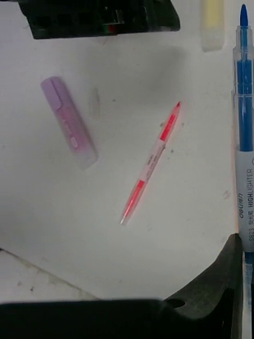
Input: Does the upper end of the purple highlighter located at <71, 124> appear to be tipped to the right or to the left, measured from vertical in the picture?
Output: left
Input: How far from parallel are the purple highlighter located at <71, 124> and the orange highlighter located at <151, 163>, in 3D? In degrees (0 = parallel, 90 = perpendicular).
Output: 58 deg
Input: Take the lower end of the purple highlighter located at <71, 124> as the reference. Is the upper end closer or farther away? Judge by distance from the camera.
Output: farther away
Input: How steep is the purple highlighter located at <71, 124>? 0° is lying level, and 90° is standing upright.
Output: 0 deg
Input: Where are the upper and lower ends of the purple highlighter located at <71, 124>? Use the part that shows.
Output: <49, 78> and <91, 166>
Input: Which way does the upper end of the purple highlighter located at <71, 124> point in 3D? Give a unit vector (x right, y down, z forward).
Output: [-0.37, -0.84, 0.41]
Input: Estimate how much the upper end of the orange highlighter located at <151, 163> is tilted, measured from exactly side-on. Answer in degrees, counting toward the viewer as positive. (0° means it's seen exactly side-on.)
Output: 8
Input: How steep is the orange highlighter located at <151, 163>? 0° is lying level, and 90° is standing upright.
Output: 2 deg
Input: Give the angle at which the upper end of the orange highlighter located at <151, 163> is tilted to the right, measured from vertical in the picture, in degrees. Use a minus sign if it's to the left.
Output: 26
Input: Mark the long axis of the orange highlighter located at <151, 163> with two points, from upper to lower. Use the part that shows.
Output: <180, 103> and <122, 224>
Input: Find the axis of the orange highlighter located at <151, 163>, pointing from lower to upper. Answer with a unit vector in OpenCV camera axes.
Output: [0.41, -0.90, -0.17]
